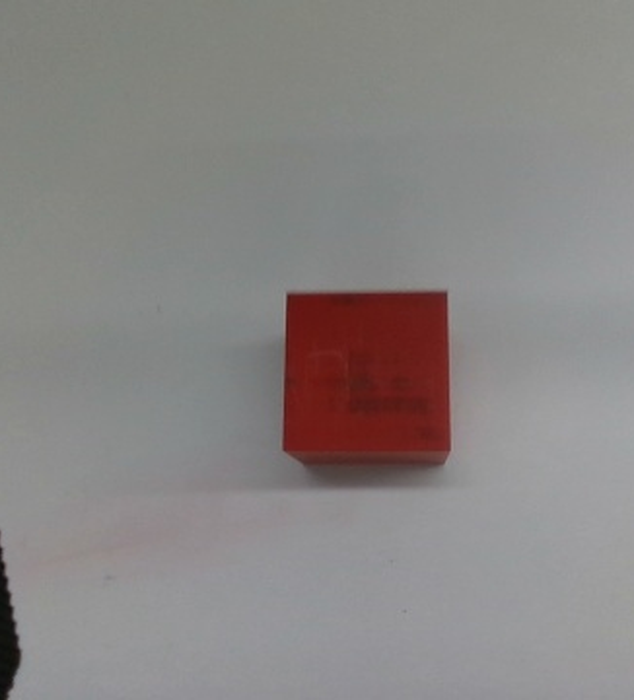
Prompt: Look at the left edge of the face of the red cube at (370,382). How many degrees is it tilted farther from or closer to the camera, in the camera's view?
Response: farther from the camera by 4 deg

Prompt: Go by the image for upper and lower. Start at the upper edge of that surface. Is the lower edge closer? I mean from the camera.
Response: yep

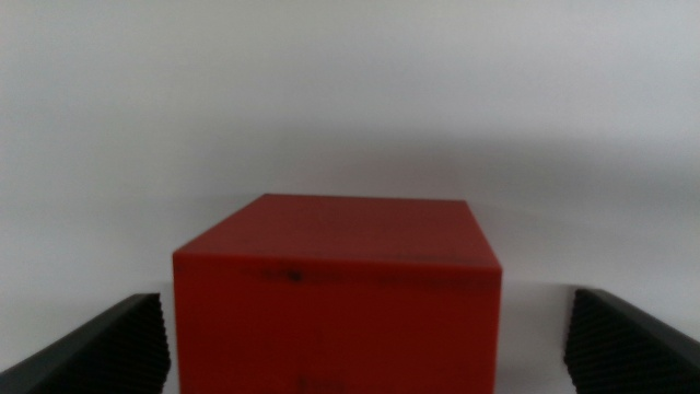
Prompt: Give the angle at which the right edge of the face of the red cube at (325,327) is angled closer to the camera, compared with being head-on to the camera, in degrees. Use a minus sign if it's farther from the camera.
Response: 5

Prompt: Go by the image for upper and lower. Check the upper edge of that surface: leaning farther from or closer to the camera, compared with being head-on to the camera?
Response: closer to the camera

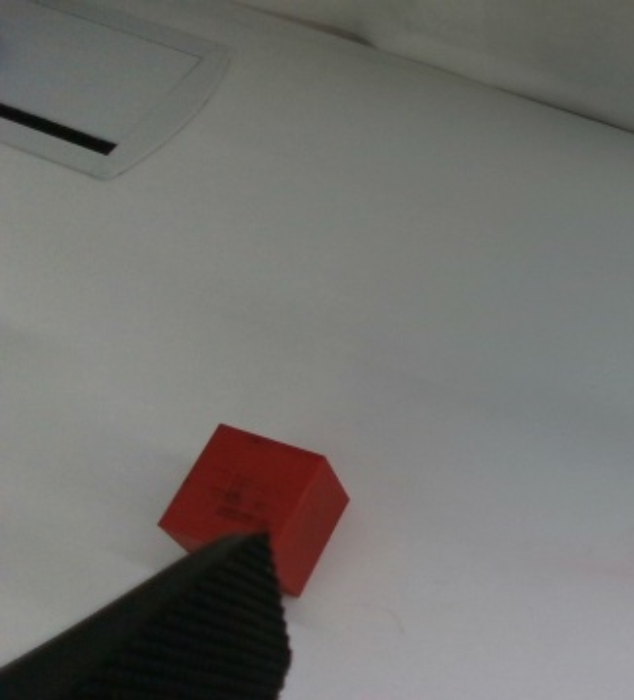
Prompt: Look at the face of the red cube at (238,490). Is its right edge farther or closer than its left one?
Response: closer

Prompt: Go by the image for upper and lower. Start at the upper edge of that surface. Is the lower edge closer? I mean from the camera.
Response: yep

